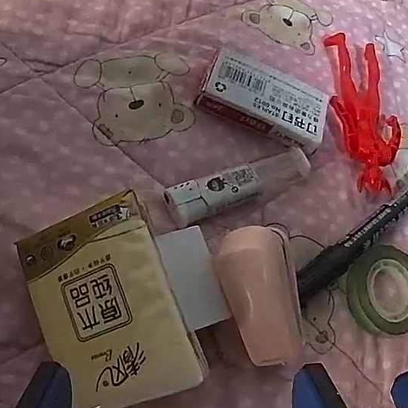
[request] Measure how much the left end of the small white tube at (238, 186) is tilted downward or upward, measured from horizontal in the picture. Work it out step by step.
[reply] Ends: left (169, 211); right (308, 161)
Result: 20 deg downward
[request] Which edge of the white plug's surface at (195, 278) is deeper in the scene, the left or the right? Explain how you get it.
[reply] Normal (right, down, forward): x=0.32, y=-0.39, z=-0.86
Result: the right edge
